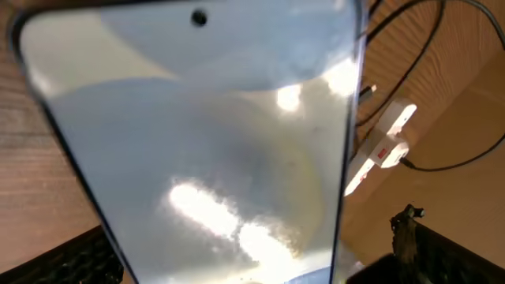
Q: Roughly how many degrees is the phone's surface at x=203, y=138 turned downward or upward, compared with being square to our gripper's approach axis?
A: 3° down.
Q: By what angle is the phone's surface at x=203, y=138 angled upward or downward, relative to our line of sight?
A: 28° down.
